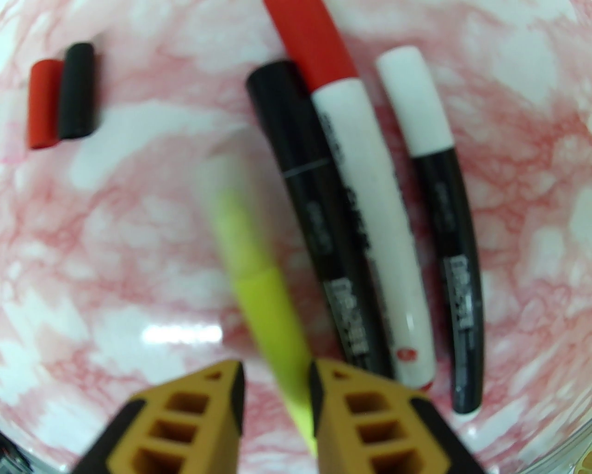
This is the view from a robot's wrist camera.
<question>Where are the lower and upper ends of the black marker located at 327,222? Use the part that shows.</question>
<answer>375,382 and 267,64</answer>
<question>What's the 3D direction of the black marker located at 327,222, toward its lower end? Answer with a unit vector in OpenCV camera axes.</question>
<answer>(0.33, 0.93, 0.15)</answer>
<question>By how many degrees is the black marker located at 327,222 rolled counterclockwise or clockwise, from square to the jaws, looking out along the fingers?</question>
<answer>Counterclockwise by 21 degrees.</answer>
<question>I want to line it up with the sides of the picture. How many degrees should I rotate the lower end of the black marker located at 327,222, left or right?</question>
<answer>Turn it left by 19 degrees.</answer>
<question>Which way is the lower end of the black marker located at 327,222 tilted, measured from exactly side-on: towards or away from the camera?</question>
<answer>Away from the camera.</answer>
